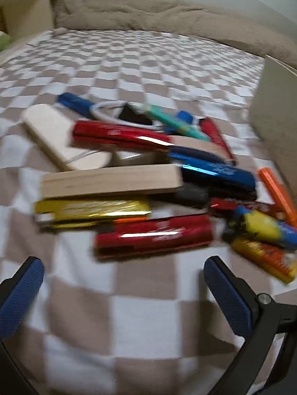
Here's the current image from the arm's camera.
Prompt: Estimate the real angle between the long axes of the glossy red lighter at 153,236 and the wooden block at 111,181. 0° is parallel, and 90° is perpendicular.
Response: 7°

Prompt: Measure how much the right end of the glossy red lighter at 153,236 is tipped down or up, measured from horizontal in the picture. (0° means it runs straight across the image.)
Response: up by 10°

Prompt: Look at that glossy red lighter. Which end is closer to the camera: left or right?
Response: left

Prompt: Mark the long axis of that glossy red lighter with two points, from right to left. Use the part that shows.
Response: 211,225 and 95,245

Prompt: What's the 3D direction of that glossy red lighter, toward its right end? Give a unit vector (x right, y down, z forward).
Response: (0.96, -0.12, 0.26)

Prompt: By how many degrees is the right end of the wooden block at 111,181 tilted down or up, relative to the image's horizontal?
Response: up by 4°

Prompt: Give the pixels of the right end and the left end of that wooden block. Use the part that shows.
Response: 182,177 and 40,187

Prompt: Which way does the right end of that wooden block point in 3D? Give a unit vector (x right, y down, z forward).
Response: (0.99, -0.07, 0.15)

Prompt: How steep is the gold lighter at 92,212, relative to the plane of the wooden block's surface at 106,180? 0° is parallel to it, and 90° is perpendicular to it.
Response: 3°

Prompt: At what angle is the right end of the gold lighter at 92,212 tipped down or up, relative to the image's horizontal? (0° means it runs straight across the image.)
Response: up by 4°

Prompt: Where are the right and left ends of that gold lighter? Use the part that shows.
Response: 150,208 and 34,216

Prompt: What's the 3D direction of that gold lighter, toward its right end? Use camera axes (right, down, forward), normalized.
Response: (0.98, -0.07, 0.21)

